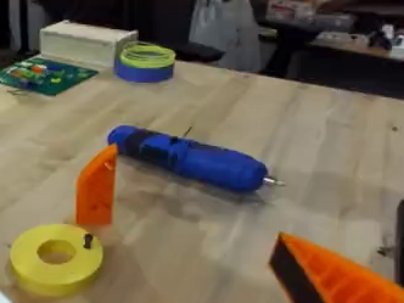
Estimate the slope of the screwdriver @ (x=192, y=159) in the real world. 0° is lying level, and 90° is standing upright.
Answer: 2 degrees
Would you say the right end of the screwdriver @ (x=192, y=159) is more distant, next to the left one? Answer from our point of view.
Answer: no
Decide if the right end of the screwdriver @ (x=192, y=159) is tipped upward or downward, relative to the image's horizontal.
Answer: down
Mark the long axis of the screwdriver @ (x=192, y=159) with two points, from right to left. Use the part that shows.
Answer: (x=283, y=186) and (x=108, y=135)
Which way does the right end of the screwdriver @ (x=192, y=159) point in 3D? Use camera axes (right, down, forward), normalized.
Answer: [0.91, 0.28, -0.29]
